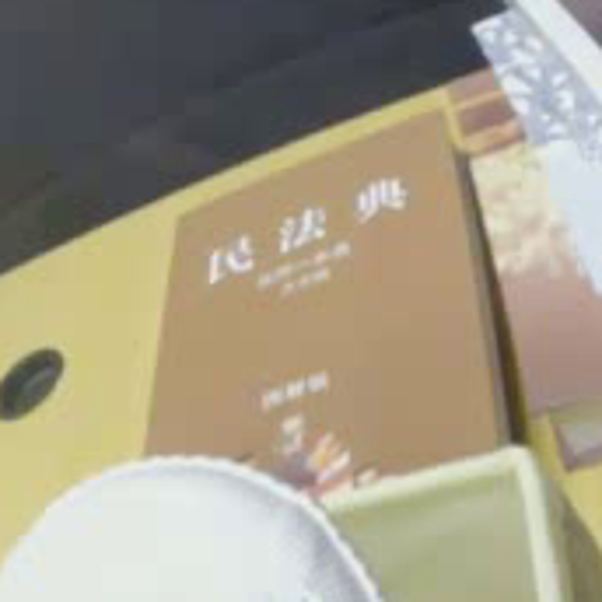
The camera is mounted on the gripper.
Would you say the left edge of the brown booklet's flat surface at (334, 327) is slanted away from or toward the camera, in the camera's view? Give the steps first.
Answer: Normal (right, down, forward): [-0.52, -0.63, -0.57]
Result: Away.
